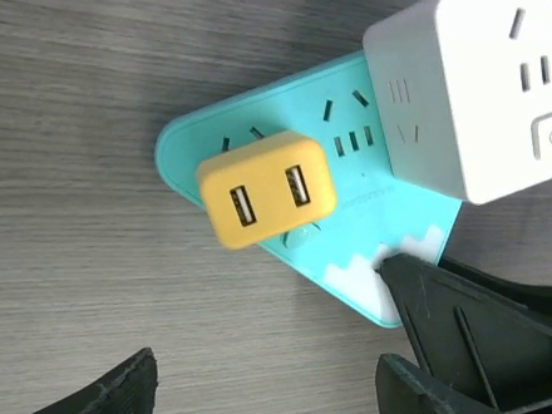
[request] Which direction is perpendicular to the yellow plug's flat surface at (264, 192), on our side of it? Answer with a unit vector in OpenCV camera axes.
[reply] (0.09, 0.20, -0.98)
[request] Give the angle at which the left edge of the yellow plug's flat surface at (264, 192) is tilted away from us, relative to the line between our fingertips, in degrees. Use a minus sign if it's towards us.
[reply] -5
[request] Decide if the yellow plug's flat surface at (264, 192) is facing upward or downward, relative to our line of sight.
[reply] down
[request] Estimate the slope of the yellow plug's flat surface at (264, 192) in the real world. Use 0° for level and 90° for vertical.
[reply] 18°
